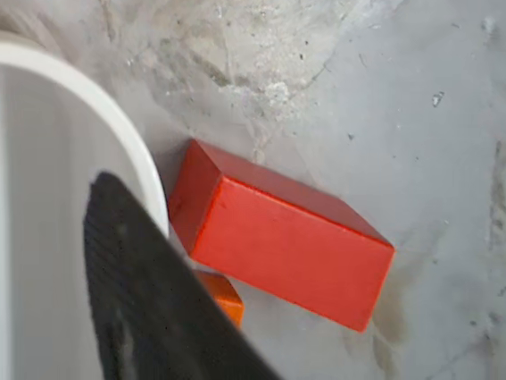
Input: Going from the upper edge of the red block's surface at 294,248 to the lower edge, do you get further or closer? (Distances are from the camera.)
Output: further
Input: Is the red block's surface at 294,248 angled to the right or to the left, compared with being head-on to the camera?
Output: to the right
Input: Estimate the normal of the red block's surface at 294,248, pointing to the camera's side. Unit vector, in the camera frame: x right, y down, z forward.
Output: [0.36, 0.37, -0.86]
